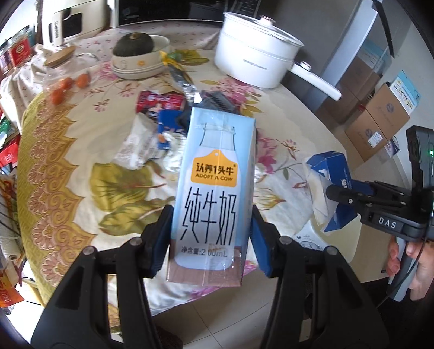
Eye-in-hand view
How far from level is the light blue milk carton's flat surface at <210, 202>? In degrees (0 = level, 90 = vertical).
16°
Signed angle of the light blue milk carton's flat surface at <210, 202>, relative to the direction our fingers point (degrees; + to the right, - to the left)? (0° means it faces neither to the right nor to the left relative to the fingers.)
4
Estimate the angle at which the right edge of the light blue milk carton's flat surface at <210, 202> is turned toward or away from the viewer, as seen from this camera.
Away from the viewer by 5°
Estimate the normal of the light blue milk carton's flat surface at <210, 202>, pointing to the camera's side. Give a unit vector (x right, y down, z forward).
x=0.12, y=-0.21, z=-0.97
